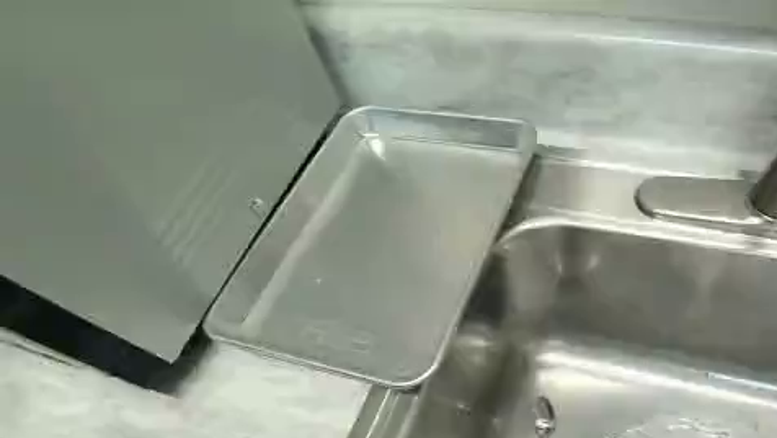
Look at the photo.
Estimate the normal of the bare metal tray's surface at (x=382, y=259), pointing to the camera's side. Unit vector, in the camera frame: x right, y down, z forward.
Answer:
x=-0.38, y=-0.71, z=-0.60
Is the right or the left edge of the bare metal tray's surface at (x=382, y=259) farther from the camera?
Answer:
left
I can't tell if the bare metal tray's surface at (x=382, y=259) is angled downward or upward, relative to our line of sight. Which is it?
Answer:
up
